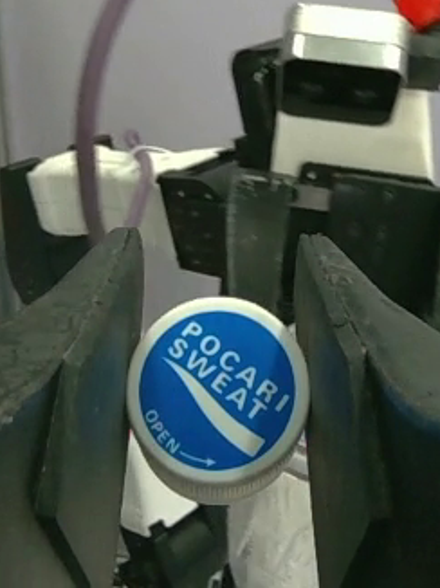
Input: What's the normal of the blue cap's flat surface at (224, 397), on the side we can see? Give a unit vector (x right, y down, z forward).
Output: x=-0.02, y=-0.17, z=-0.98
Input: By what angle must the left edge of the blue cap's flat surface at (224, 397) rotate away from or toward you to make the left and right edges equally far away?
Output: Turn it 1° toward me
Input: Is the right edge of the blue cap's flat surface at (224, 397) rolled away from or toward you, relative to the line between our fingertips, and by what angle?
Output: 1° toward
